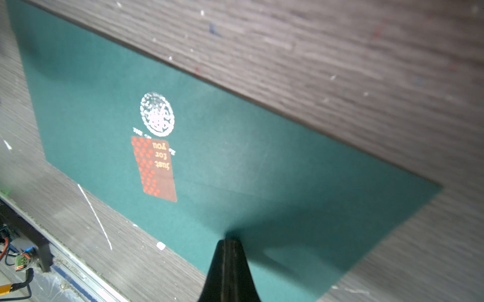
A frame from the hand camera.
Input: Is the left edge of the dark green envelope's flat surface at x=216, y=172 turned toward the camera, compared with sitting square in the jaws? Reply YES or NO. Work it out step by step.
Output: Normal (right, down, forward): [-0.32, 0.35, -0.88]
Line between the fingertips: [1.00, 0.01, 0.03]
Result: NO
